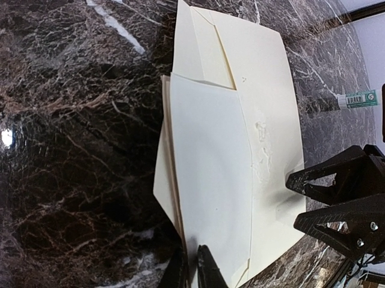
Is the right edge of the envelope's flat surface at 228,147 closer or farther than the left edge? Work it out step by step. Normal (right, down, forward): (0.54, -0.05, -0.84)
Result: Farther.
